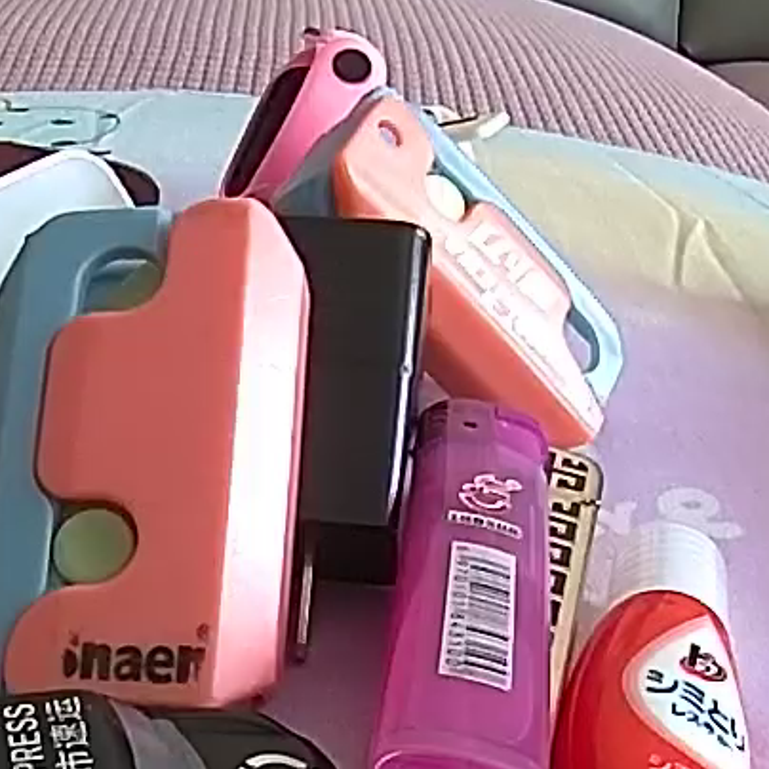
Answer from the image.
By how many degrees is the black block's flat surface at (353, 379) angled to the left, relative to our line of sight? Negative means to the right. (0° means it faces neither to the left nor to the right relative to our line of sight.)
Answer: -5
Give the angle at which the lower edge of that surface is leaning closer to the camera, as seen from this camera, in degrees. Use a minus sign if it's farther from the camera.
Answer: 26
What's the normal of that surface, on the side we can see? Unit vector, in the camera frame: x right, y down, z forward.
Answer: x=0.11, y=-0.44, z=-0.89
